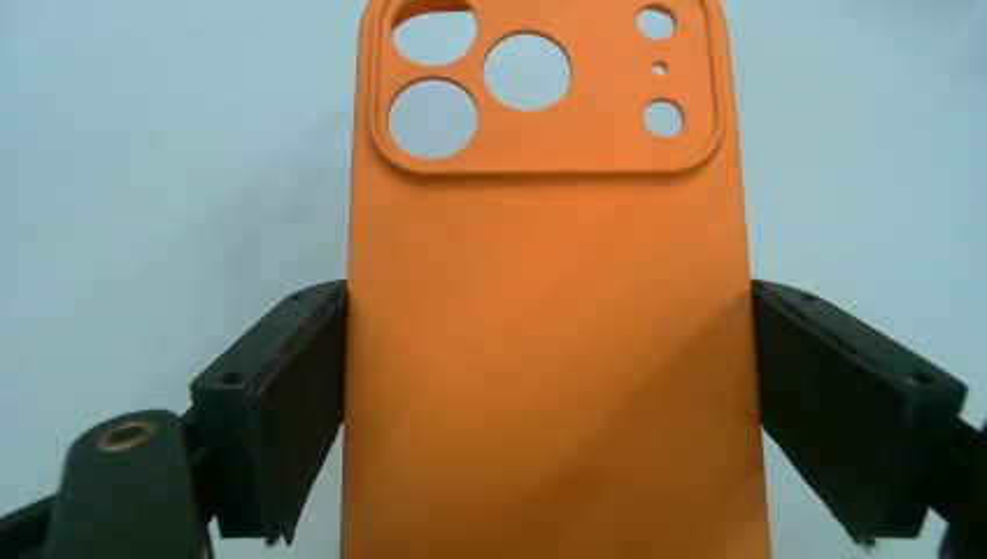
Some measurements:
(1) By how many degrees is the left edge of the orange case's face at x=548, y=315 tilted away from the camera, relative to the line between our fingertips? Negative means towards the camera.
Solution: 0
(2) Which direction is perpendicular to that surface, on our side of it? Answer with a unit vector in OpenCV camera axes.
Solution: [0.00, -0.13, -0.99]
